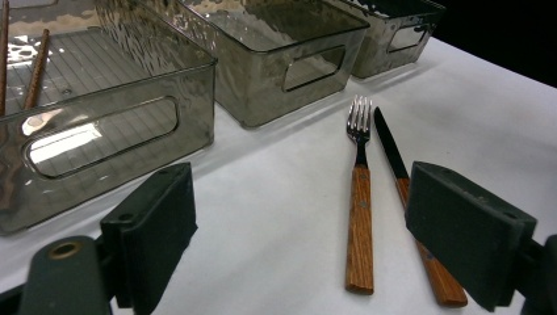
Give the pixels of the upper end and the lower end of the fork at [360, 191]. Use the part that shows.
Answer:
[359, 96] and [361, 293]
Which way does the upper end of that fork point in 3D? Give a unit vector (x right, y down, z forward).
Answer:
x=0.21, y=-0.64, z=0.74
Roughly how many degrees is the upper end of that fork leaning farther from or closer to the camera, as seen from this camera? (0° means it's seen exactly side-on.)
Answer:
farther by 50 degrees
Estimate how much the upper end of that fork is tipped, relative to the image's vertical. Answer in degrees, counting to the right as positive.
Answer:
0
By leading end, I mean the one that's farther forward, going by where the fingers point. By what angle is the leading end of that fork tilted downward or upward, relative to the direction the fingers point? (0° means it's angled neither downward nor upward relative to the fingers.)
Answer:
up by 23 degrees
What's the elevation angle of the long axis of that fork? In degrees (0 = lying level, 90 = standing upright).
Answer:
3 degrees
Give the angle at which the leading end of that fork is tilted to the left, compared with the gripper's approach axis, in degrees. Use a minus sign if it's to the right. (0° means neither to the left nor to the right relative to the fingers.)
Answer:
-13
